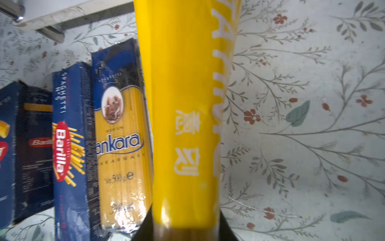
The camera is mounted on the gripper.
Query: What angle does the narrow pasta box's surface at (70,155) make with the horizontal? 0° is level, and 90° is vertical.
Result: 16°
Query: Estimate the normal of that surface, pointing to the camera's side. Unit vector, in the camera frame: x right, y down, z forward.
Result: [0.02, -0.20, -0.98]
